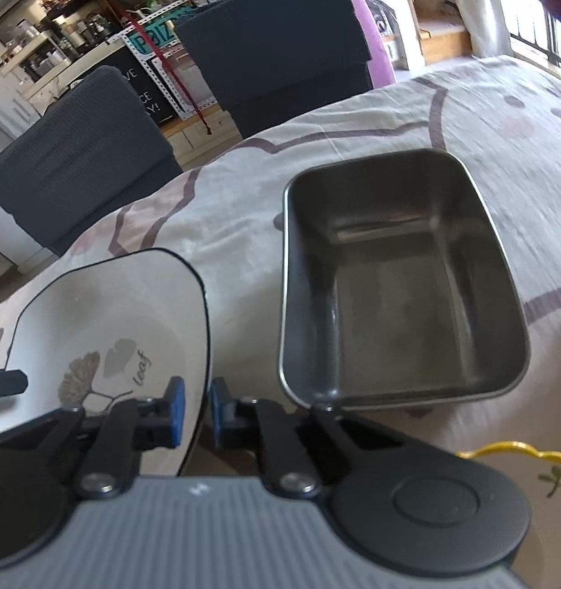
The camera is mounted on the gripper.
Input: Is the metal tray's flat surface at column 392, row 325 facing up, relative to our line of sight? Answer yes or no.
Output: Yes.
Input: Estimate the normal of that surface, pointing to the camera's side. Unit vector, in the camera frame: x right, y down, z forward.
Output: (-0.29, -0.50, -0.82)
